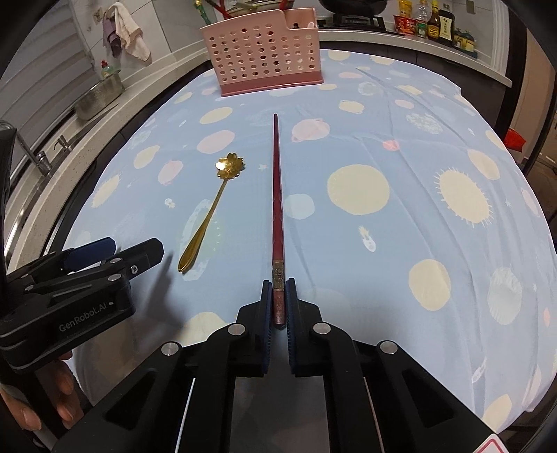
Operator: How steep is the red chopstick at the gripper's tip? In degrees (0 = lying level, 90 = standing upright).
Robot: 1 deg
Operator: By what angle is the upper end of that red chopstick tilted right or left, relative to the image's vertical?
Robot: left by 1 deg
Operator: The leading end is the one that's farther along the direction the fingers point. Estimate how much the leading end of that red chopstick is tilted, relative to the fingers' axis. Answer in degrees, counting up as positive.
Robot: 42
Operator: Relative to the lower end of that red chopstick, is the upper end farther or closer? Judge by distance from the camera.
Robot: farther
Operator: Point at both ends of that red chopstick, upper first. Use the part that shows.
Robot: (276, 113) and (279, 327)
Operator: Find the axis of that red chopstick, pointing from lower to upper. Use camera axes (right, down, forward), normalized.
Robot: x=-0.02, y=-0.82, z=0.57
